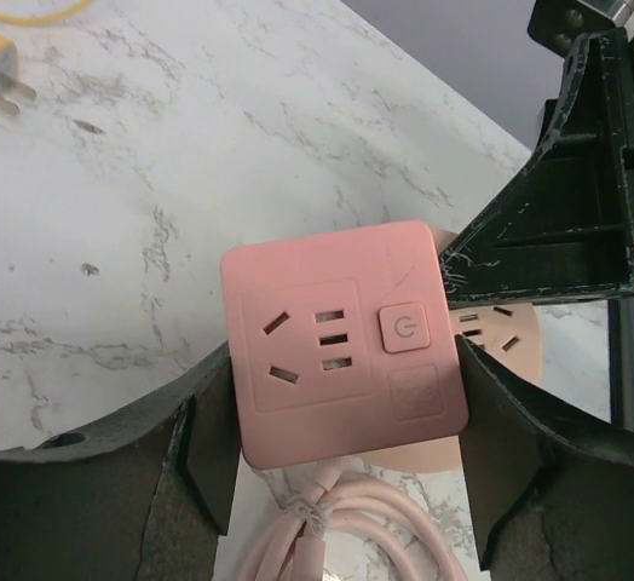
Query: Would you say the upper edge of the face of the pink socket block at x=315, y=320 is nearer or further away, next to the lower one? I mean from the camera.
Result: further away
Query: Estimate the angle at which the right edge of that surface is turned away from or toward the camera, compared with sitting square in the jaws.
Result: away by 2°
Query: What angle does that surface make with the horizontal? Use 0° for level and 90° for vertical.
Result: 33°
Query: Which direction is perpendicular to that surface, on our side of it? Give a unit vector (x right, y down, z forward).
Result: [-0.06, -0.20, -0.98]
